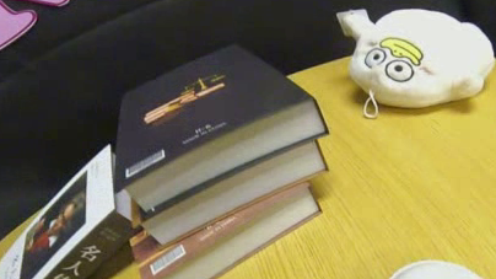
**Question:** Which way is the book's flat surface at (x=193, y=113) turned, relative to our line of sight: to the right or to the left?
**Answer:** left

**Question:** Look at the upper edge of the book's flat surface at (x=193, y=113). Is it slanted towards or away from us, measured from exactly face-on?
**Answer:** away

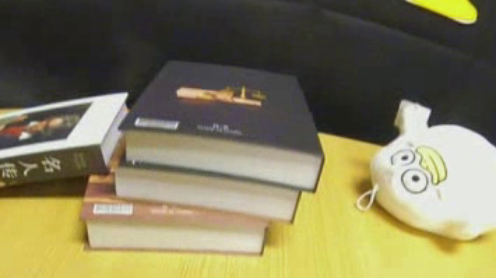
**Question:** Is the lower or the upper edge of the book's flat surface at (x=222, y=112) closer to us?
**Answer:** lower

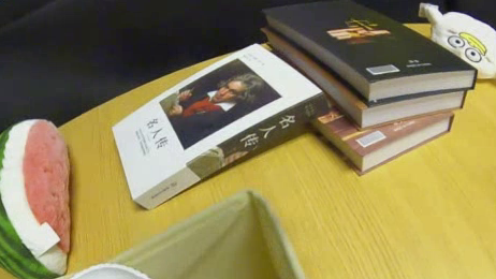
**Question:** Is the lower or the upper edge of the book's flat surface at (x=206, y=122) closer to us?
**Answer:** lower

